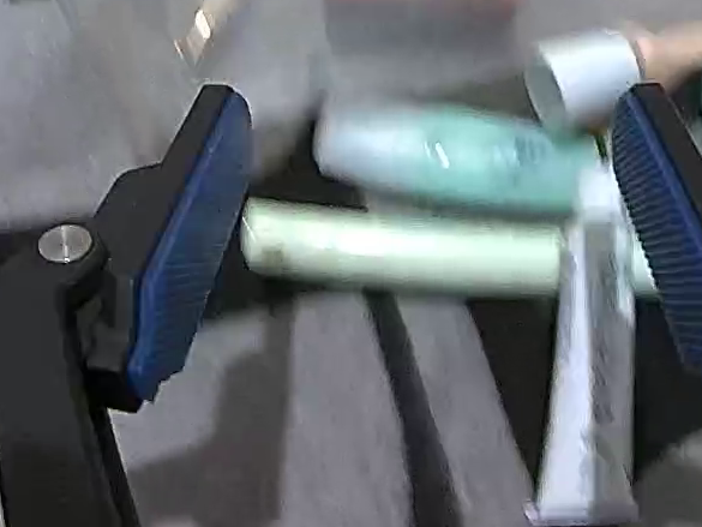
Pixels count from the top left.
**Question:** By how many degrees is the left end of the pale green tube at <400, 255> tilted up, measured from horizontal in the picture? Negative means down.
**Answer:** 6

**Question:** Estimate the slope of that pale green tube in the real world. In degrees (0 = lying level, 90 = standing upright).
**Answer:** 1°

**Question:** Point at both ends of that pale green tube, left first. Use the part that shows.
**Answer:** <239, 232> and <561, 267>

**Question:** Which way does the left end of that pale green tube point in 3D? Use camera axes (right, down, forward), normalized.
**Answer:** (-0.99, -0.12, 0.05)

